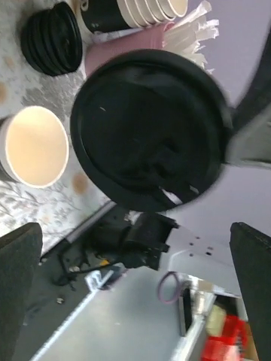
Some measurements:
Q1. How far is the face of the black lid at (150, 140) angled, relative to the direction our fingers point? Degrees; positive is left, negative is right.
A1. 21

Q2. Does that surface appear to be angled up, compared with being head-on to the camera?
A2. no

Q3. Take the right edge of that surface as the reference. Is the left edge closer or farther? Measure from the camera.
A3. farther

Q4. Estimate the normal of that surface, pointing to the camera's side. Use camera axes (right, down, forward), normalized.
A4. [-0.36, 0.43, -0.83]

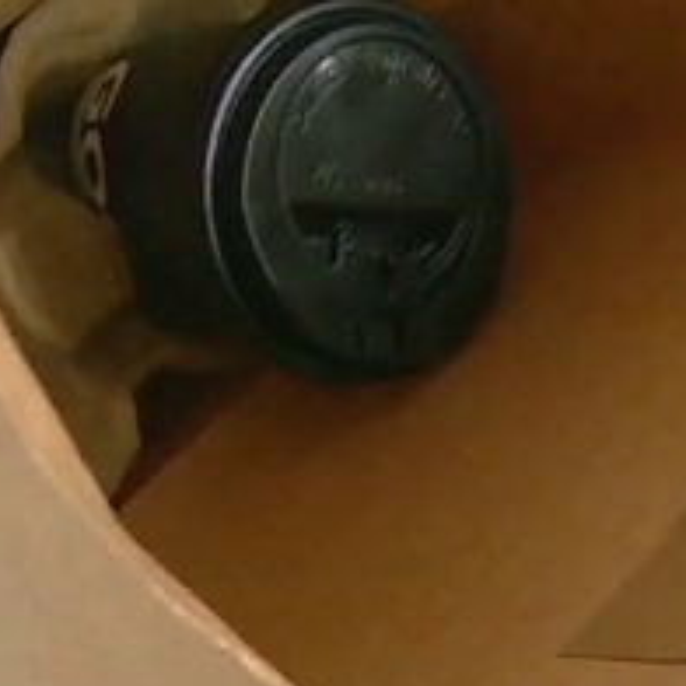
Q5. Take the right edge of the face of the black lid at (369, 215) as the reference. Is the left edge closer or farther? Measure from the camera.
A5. closer

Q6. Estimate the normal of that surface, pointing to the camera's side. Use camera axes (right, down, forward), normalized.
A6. [0.40, 0.08, -0.91]

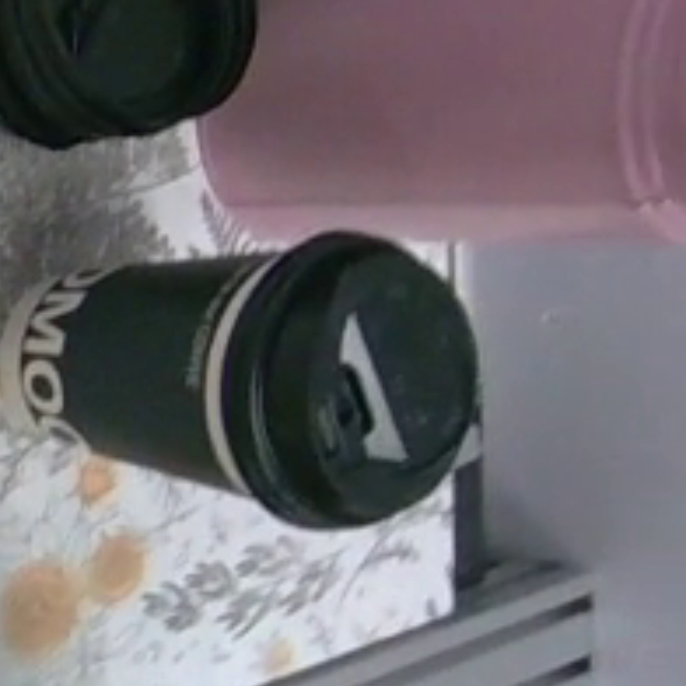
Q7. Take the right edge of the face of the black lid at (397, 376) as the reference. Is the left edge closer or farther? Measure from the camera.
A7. closer

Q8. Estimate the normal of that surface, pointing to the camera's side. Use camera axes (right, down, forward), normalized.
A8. [0.81, 0.00, -0.58]

